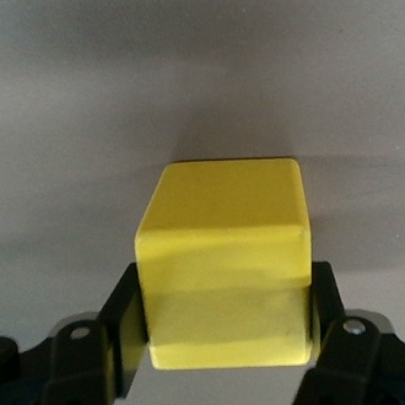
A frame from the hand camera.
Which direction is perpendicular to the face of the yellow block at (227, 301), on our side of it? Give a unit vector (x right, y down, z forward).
(-0.12, 0.43, -0.90)
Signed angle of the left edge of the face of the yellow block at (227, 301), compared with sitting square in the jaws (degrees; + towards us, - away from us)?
-1
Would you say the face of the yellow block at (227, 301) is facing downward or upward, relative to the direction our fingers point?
Down
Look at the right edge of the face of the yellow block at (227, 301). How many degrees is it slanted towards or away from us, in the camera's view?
Towards by 5°
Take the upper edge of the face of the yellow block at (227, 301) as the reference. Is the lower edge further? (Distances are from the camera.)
Yes
